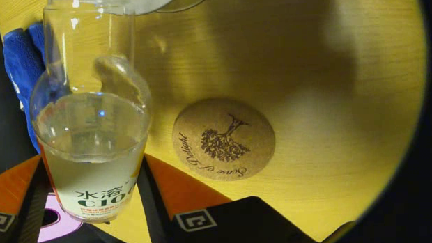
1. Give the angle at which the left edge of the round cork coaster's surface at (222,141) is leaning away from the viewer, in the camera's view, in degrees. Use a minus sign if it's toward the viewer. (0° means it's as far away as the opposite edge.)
22
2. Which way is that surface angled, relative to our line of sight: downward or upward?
Down.
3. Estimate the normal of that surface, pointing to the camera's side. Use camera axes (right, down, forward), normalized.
x=-0.33, y=0.45, z=-0.83
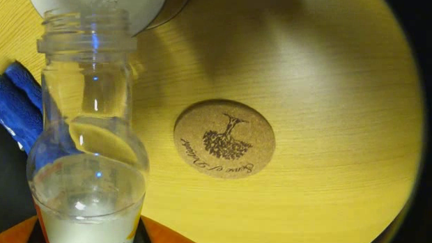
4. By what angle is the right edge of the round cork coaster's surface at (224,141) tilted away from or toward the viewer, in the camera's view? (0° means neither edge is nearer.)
11 degrees toward.
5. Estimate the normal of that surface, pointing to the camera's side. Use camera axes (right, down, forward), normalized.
x=-0.17, y=0.53, z=-0.83
